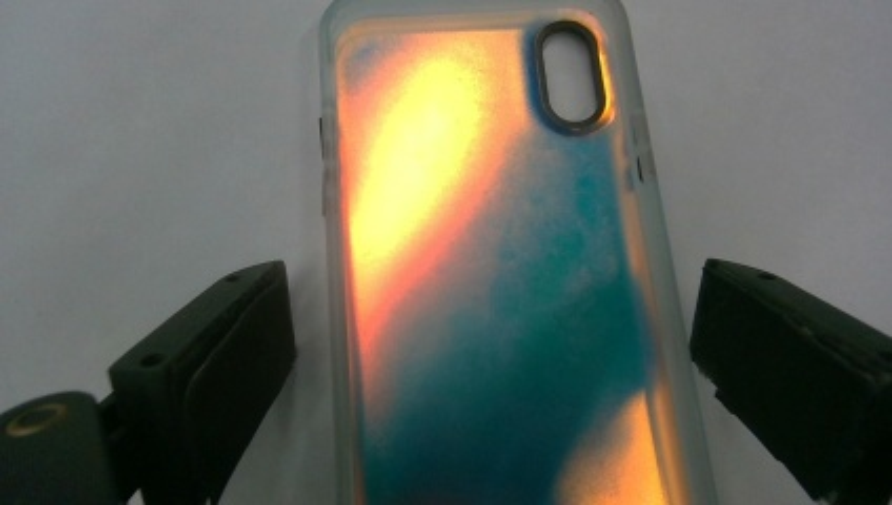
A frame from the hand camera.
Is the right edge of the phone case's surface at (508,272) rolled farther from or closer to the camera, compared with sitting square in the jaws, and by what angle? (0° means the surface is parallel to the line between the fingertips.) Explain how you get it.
Normal (right, down, forward): x=0.07, y=-0.19, z=-0.98
Line between the fingertips: x=1.00, y=0.00, z=0.00
Result: 4° farther from the camera
